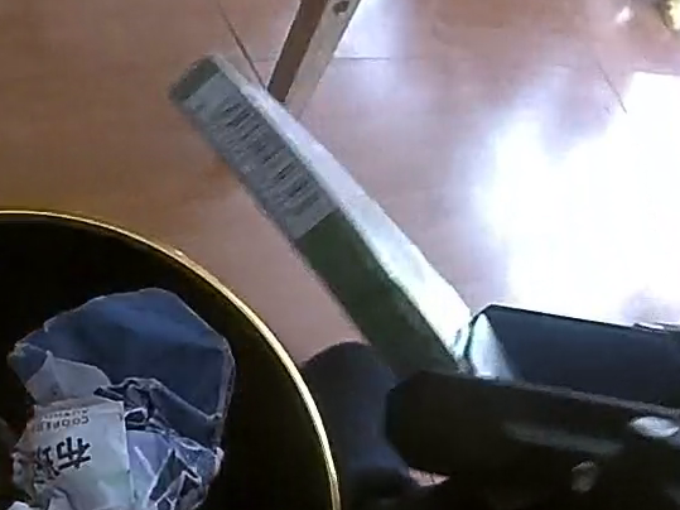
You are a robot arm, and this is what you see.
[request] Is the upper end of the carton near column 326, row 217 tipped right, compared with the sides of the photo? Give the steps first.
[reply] Ends: upper column 194, row 64; lower column 447, row 379
Result: No.
